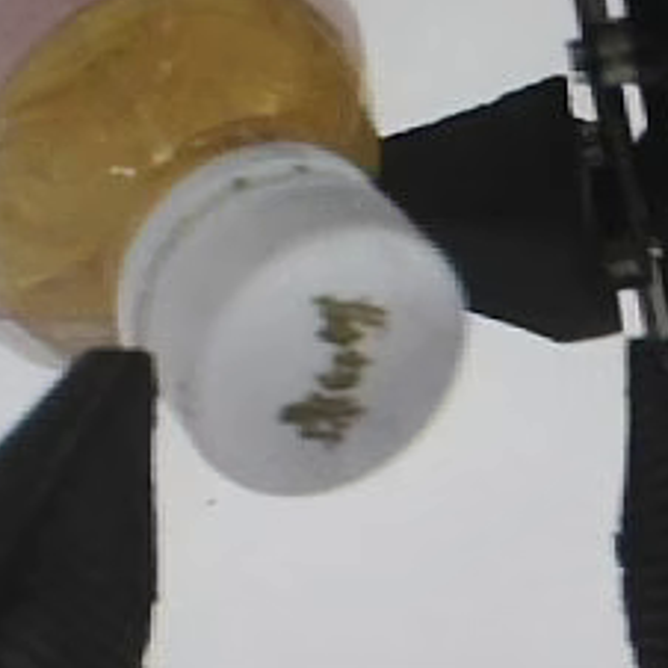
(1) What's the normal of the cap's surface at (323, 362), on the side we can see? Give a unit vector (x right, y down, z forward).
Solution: [0.40, 0.45, -0.80]
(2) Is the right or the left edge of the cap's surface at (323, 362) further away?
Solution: The right edge.
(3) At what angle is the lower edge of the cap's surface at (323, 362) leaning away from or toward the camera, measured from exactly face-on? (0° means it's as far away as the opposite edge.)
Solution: 30° away from the camera.
